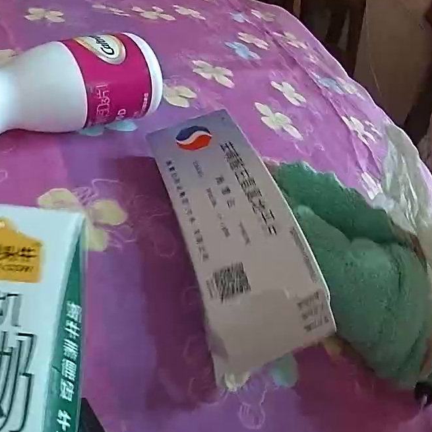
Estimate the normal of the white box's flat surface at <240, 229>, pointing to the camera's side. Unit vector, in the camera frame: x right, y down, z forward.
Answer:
(-0.20, -0.59, -0.78)
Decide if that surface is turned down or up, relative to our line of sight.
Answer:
up
